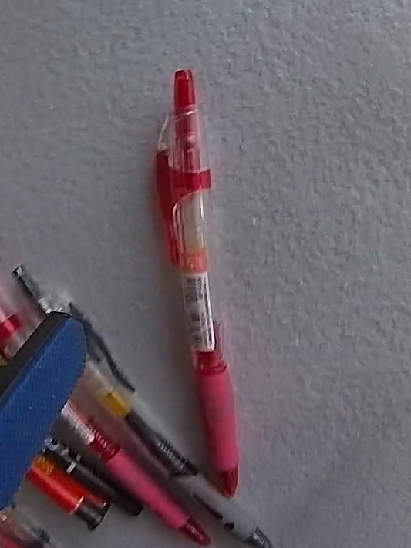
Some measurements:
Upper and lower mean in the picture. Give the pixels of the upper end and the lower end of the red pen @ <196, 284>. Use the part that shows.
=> <172, 70> and <233, 495>
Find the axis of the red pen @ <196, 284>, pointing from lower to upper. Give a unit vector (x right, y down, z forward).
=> x=-0.13, y=-0.97, z=-0.22
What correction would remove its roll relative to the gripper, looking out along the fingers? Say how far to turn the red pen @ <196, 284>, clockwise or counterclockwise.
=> turn it clockwise by 6 degrees
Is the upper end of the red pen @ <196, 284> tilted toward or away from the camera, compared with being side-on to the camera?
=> toward the camera
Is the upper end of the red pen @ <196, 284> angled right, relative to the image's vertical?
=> no
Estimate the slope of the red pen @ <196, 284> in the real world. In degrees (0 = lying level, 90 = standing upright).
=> 3 degrees
